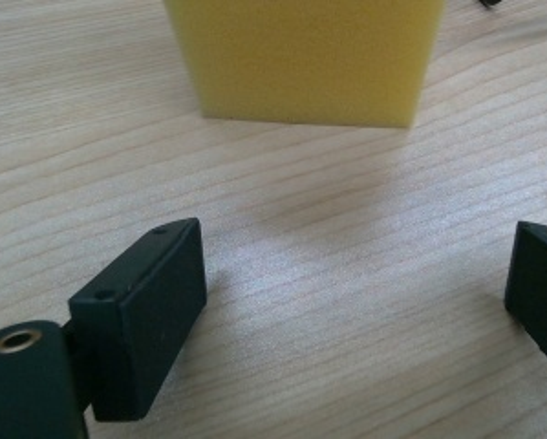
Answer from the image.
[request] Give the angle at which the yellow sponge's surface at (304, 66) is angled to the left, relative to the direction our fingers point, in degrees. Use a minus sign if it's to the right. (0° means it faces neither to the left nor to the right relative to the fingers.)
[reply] 5
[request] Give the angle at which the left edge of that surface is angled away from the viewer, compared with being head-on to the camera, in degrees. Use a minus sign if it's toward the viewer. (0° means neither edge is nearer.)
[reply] 7
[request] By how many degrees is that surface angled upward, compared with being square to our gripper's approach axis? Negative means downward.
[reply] -42
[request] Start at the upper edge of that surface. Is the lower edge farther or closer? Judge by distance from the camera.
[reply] farther
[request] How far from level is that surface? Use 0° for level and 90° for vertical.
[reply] 88 deg
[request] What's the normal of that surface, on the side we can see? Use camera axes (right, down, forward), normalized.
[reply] [-0.13, 0.87, -0.48]
